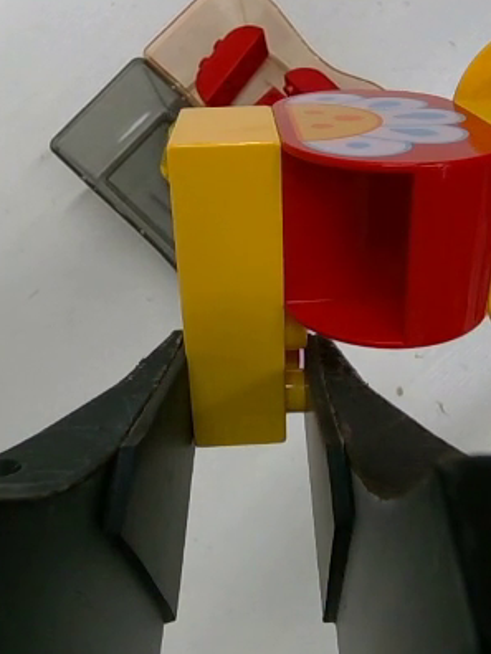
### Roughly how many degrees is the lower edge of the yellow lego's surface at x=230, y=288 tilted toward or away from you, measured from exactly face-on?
away by 26 deg

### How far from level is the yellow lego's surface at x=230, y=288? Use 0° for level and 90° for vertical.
35 deg

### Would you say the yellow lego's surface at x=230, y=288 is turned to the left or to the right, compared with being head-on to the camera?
left

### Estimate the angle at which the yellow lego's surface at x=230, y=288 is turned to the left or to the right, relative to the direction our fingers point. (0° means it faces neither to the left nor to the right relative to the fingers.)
left by 4 deg

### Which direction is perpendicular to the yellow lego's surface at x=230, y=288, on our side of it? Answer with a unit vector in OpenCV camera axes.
(-0.11, 0.48, -0.87)

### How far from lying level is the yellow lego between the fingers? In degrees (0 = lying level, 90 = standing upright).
35 deg

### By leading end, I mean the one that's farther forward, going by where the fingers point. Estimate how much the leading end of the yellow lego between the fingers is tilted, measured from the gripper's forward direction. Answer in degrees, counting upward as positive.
63

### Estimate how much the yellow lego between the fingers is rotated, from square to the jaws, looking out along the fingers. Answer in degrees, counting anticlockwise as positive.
4

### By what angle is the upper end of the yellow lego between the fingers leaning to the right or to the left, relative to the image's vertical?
left by 6 deg

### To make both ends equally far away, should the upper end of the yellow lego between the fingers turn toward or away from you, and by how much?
turn it away from me by 25 deg

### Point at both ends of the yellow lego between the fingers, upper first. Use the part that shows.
x=211, y=107 and x=247, y=444

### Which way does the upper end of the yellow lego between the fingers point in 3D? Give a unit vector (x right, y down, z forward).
(-0.09, -0.88, -0.47)

